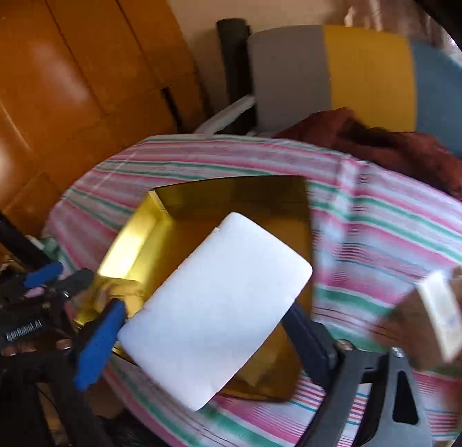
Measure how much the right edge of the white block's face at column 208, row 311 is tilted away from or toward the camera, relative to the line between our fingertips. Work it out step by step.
Normal (right, down, forward): (0.00, -0.48, -0.87)
Line between the fingertips: (0.99, 0.01, 0.13)
Result: 7 deg toward
